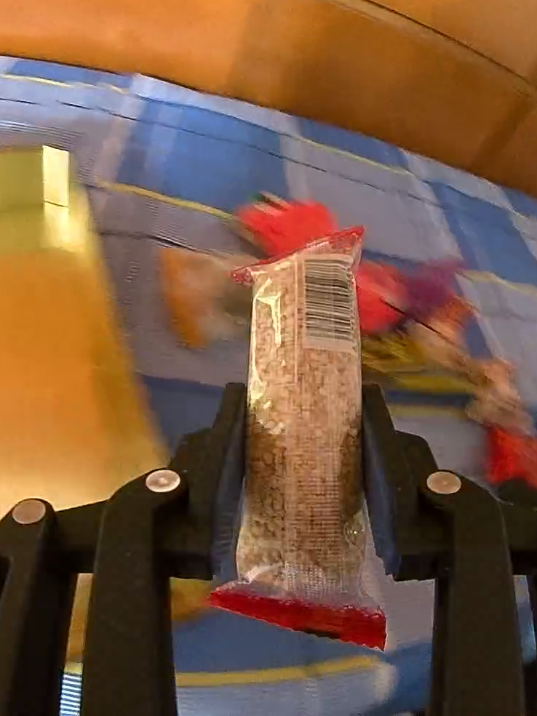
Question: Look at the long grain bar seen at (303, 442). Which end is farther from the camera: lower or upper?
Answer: upper

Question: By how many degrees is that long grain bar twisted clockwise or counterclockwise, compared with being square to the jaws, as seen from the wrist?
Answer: CW by 1°

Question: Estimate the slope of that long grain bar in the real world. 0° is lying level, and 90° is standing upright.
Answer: 14°

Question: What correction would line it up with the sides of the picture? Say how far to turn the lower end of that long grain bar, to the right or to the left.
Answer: turn it right by 1°

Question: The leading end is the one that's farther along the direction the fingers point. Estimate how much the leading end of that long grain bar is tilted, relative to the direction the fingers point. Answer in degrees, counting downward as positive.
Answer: -46

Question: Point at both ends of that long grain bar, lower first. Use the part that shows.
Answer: (299, 652) and (306, 228)

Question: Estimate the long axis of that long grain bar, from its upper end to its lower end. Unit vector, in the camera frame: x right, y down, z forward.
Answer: [-0.05, 0.95, -0.31]

